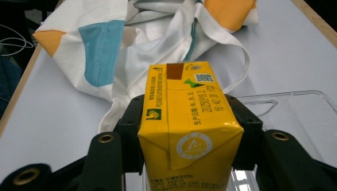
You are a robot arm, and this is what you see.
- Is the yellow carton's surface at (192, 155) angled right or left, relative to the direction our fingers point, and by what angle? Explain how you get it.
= Normal (right, down, forward): [0.05, 0.49, -0.87]
Fingers: [-0.01, -0.29, 0.96]
Result: 3° right.
